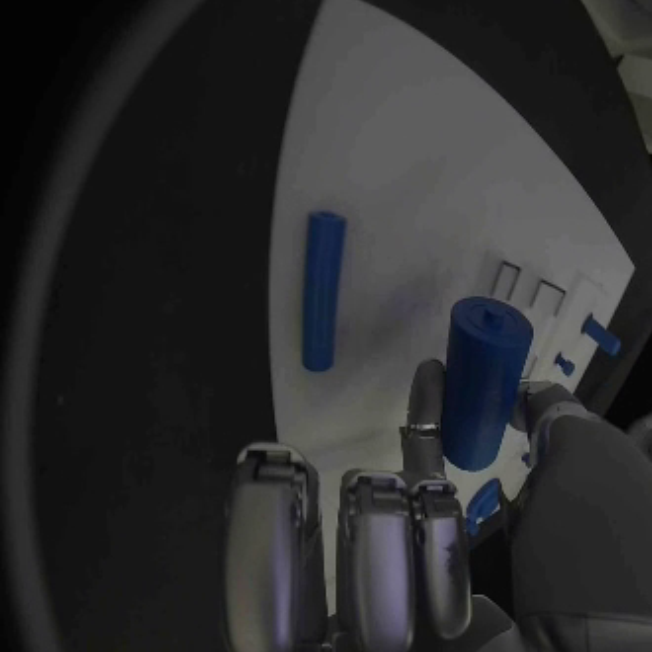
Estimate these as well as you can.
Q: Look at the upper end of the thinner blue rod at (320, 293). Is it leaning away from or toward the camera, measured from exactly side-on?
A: Toward
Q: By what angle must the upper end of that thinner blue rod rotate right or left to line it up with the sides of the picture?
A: Turn it 3° left
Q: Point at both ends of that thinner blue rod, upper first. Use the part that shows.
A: (327, 211) and (318, 372)
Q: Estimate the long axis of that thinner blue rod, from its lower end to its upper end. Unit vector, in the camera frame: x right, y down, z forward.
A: [0.04, -0.93, -0.37]
